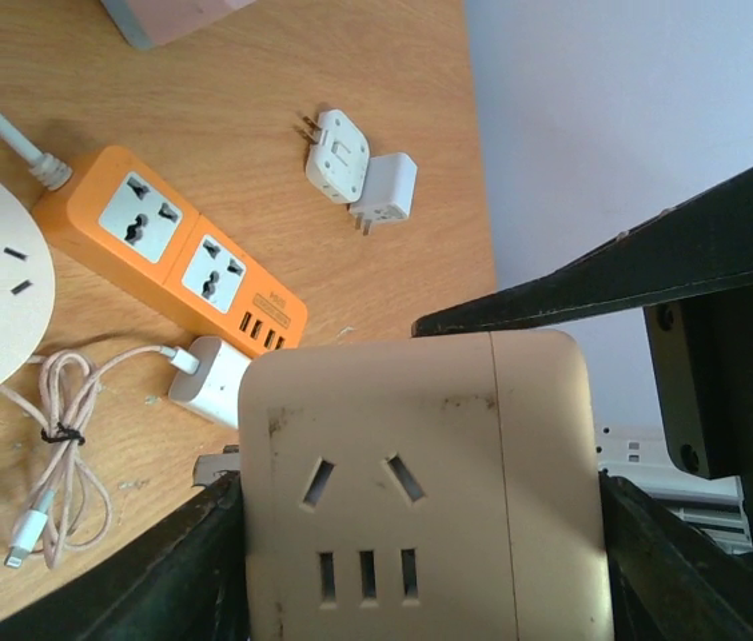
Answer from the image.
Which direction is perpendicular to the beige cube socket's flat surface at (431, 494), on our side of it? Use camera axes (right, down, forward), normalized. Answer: (-0.13, -0.10, -0.99)
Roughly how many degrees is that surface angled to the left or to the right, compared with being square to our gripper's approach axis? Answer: 2 degrees left
